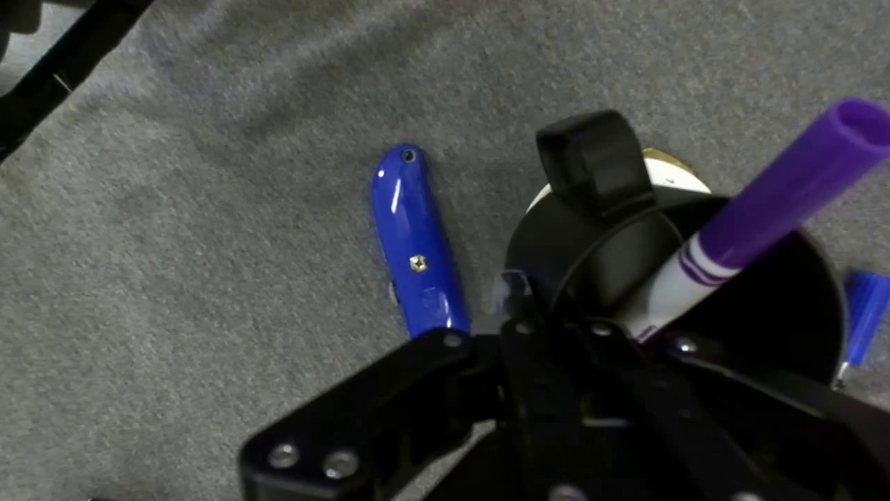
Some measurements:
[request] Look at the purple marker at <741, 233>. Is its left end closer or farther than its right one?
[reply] farther
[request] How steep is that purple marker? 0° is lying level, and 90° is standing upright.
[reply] 51 degrees
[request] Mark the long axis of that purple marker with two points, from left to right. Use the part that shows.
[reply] <626, 330> and <886, 111>
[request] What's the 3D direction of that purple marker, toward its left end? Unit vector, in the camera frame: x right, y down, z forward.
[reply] [-0.09, 0.48, 0.87]
